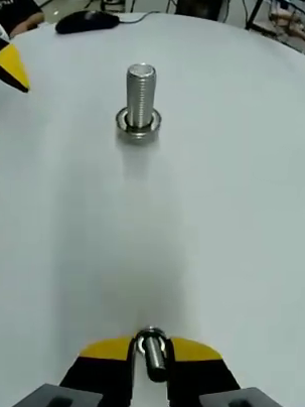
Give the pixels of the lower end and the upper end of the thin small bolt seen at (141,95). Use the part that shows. (138,127) and (144,63)
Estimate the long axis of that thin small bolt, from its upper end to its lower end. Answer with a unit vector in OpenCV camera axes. (-0.12, 0.40, 0.91)
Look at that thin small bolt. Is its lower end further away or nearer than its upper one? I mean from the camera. further away
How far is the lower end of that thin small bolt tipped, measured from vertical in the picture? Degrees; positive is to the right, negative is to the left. -5
